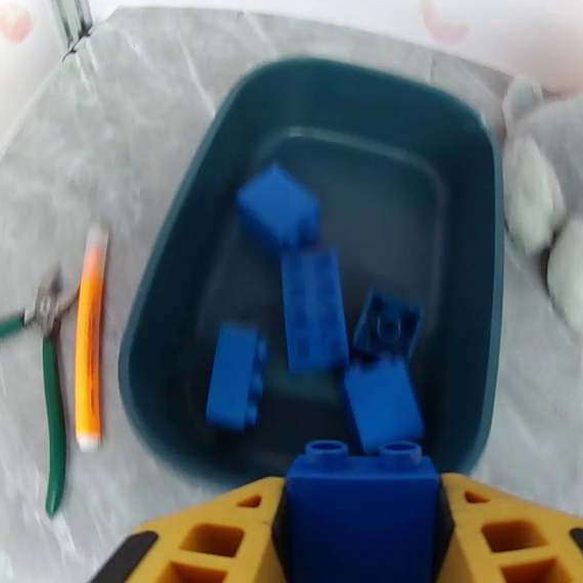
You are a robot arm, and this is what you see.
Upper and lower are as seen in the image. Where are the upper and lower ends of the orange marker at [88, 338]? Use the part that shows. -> [99, 224] and [90, 451]
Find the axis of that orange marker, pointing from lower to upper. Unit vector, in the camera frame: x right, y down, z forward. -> (-0.08, -0.93, 0.36)
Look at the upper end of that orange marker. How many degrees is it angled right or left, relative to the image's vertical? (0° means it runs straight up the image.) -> 2 degrees right
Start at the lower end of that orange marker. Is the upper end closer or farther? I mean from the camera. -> Farther
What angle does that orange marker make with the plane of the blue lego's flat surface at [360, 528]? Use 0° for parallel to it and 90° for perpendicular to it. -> 14 degrees
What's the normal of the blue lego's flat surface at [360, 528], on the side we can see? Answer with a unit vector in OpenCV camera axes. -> (-0.18, -0.10, -0.98)
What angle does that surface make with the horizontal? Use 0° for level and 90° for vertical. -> 19 degrees
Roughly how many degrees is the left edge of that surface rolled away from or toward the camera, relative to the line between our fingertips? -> 1 degree away
